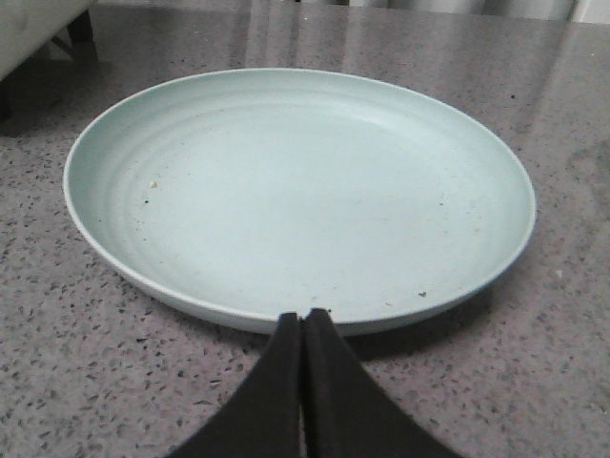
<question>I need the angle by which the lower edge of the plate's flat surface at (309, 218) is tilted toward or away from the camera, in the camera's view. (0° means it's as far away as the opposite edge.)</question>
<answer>Toward by 50°.</answer>
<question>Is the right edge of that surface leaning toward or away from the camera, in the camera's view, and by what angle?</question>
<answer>Away by 6°.</answer>
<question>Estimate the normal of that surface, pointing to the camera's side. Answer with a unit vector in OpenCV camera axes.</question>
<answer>[0.06, -0.75, -0.66]</answer>
